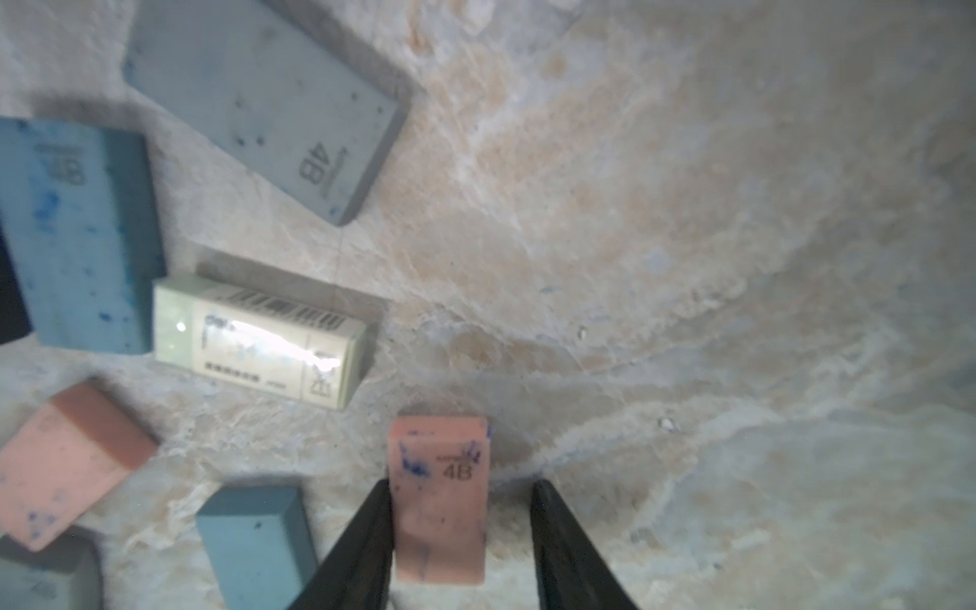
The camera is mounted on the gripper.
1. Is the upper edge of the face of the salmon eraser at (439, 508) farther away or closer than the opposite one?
Closer.
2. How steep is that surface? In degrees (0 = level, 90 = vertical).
3 degrees.
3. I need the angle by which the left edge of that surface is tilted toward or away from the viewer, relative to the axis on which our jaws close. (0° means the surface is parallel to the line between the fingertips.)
1 degree away from the viewer.
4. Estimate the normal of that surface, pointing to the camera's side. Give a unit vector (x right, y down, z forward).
x=0.03, y=0.25, z=-0.97
